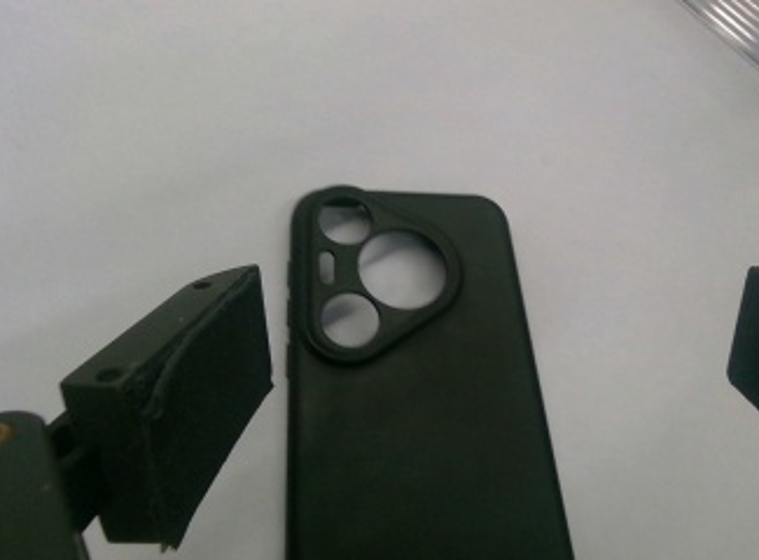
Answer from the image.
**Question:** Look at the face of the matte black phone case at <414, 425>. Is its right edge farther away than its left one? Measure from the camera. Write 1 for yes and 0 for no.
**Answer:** 1

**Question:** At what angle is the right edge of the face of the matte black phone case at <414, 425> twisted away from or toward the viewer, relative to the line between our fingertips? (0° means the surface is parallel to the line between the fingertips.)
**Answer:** 13° away from the viewer

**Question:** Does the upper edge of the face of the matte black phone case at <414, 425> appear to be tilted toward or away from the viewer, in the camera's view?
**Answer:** away from the viewer

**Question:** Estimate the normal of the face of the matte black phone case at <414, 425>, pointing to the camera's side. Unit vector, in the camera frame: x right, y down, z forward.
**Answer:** (0.11, -0.45, -0.88)

